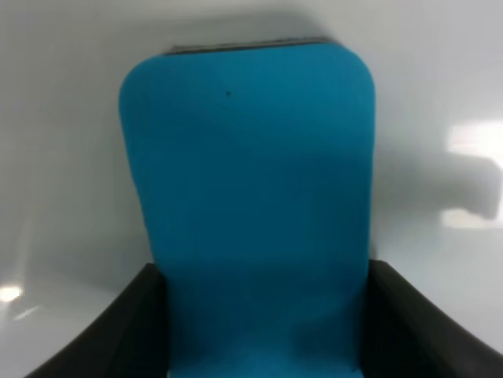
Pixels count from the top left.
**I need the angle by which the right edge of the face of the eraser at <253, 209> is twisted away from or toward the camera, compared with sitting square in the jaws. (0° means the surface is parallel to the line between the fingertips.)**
3° toward

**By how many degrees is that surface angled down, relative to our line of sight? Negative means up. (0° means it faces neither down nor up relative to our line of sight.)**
21

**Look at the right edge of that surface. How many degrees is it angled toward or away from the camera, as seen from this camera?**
1° toward

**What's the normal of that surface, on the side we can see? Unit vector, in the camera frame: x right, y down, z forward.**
x=-0.02, y=0.32, z=-0.95

